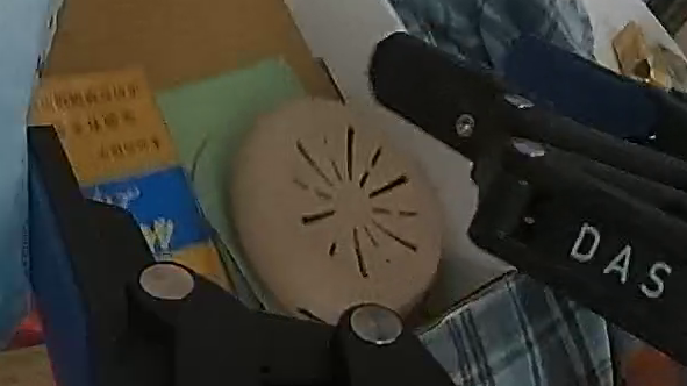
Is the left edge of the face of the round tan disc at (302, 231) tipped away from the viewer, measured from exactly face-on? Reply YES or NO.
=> NO
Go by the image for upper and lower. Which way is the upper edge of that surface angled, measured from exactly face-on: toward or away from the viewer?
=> away
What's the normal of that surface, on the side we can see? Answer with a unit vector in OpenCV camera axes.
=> x=0.60, y=-0.47, z=-0.64
